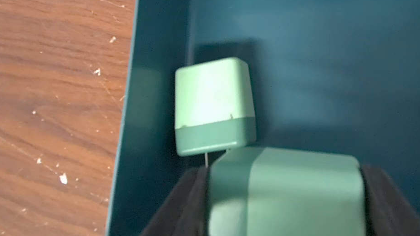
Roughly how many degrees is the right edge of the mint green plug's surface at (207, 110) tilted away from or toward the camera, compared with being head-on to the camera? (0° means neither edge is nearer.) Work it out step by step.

Normal (right, down, forward): x=-0.33, y=-0.01, z=-0.94
Result: toward the camera by 20 degrees

